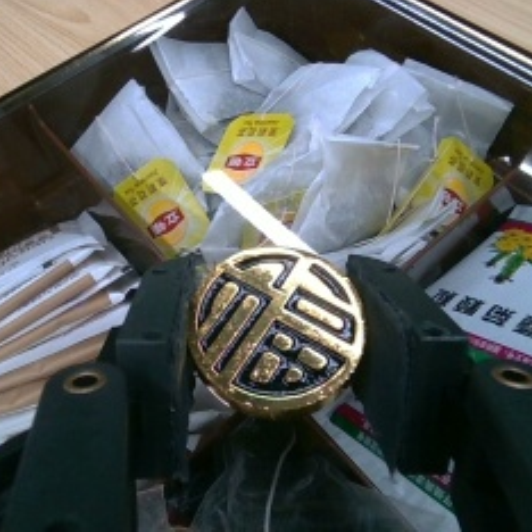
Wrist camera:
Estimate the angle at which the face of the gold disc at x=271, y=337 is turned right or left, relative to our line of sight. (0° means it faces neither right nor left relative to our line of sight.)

left by 1 degree

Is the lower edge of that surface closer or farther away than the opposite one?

closer

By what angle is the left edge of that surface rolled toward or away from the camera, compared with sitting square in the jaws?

away from the camera by 6 degrees

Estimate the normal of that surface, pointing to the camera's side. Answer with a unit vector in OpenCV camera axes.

x=-0.02, y=-0.47, z=-0.88

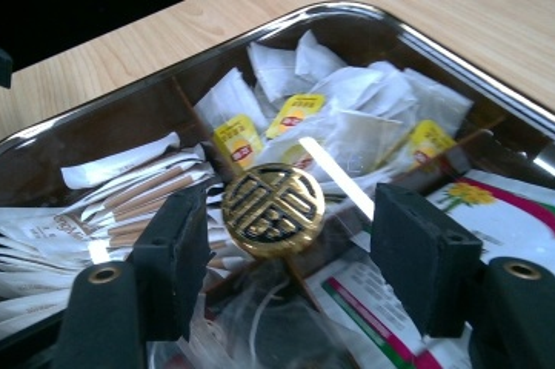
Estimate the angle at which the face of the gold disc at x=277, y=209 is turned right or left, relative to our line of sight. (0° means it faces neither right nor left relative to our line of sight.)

left by 7 degrees

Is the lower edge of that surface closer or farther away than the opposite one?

closer

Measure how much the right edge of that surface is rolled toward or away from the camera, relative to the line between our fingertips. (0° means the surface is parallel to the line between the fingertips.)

toward the camera by 9 degrees

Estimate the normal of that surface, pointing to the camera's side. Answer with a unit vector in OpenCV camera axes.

x=-0.11, y=-0.57, z=-0.82

